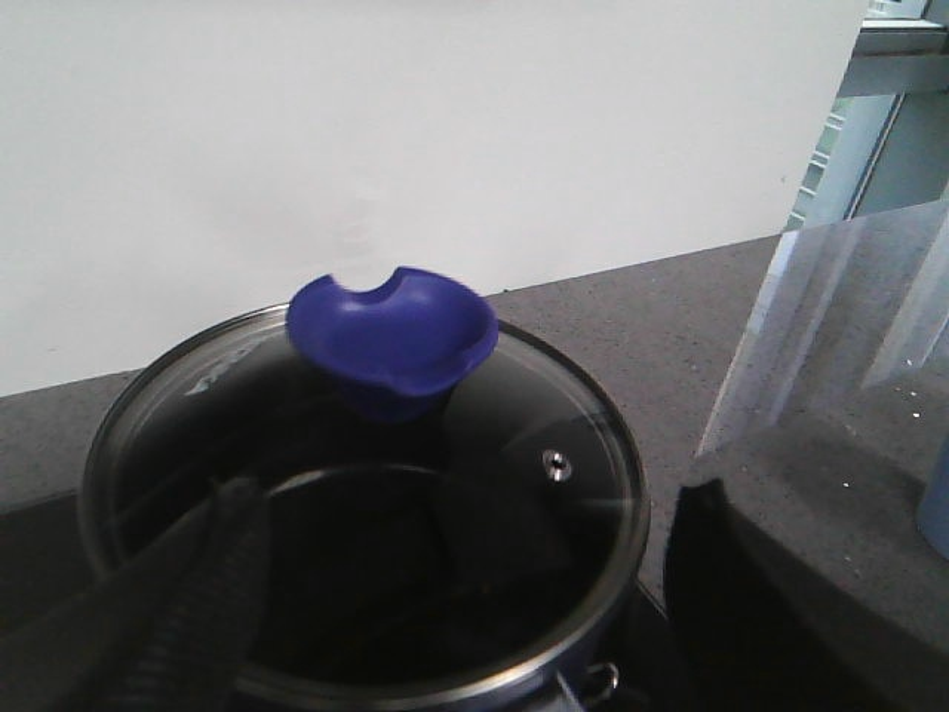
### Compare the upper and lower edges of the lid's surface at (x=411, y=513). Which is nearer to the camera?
lower

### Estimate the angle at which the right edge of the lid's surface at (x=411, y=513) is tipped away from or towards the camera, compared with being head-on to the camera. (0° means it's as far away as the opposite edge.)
2 degrees away

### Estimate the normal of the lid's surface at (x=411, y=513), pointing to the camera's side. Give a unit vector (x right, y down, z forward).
x=0.08, y=-0.81, z=-0.58

